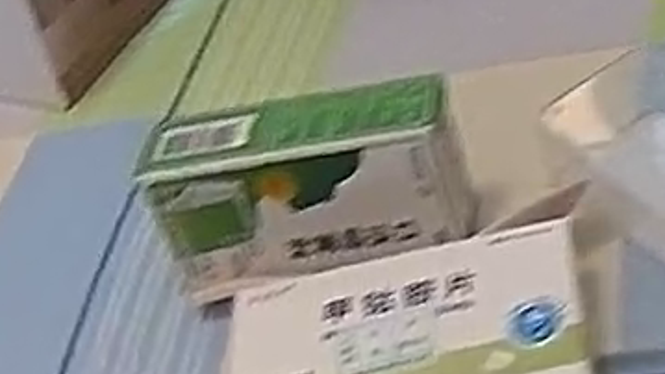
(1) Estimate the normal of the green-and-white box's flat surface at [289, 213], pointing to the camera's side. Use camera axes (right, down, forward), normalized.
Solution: [-0.16, 0.59, -0.79]
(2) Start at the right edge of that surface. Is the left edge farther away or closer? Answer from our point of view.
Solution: farther away
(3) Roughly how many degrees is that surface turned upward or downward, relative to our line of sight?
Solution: downward by 38°
